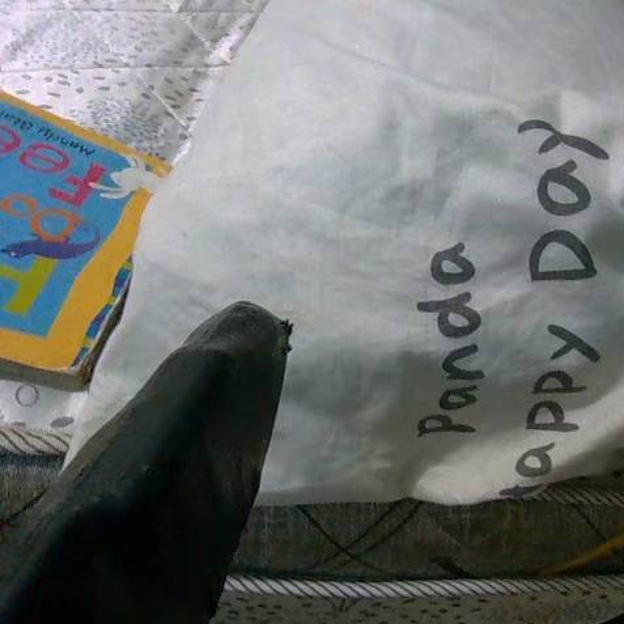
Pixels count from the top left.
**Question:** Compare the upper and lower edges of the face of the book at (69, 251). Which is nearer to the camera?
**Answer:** Lower.

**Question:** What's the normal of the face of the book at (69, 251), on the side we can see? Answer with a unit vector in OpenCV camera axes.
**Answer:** x=0.22, y=-0.66, z=-0.71

